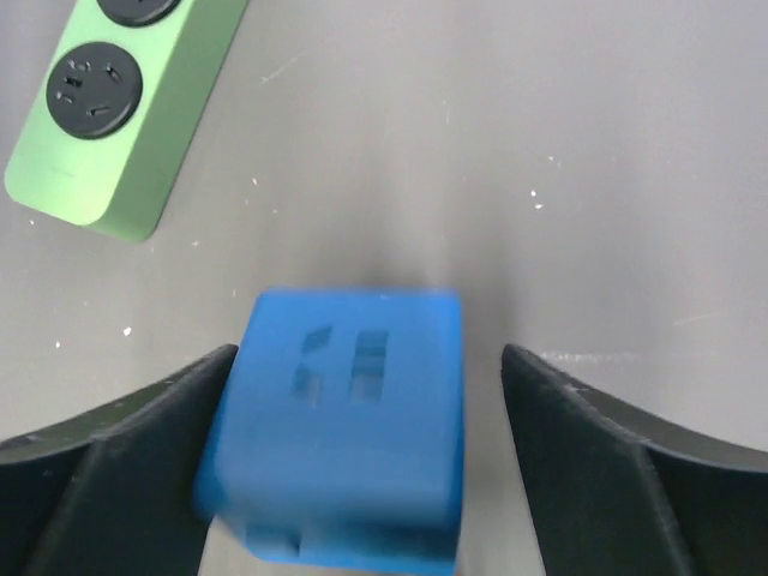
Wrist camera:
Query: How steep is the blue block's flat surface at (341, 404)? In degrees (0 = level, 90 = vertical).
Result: 33 degrees
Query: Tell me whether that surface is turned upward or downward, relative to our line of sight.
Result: up
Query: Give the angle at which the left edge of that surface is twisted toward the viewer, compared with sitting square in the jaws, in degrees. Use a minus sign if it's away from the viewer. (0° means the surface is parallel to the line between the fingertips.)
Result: -4
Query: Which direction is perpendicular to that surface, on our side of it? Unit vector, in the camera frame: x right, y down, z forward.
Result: (-0.06, -0.64, -0.77)
